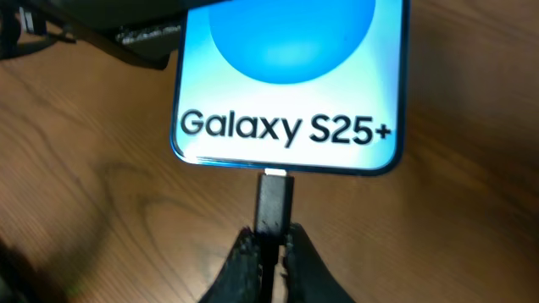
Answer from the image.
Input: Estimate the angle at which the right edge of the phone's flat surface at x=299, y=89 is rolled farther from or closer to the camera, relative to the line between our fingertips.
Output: 11 degrees closer to the camera.
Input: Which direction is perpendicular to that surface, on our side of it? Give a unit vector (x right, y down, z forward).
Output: (-0.17, -0.06, -0.98)
